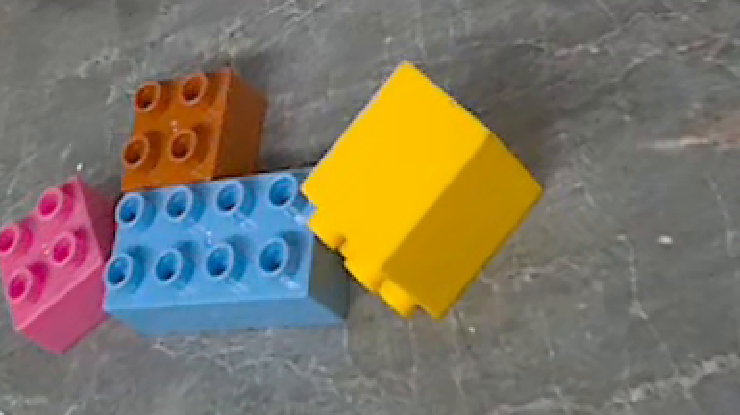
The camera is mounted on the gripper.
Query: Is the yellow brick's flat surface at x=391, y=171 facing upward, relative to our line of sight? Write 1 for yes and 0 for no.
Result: 1
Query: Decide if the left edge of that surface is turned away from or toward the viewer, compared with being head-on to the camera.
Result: away
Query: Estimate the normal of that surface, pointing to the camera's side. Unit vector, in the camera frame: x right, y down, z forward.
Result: x=-0.49, y=-0.39, z=-0.78
